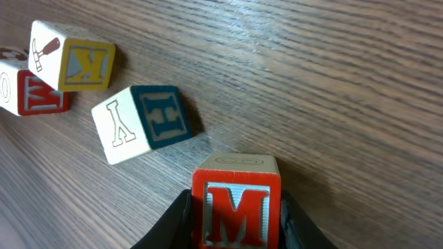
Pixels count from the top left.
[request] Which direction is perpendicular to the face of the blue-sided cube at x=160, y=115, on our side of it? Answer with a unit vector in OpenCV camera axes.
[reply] x=0.78, y=-0.27, z=-0.56
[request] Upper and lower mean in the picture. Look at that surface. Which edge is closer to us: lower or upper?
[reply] The lower edge.
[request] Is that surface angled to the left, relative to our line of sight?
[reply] Nope.
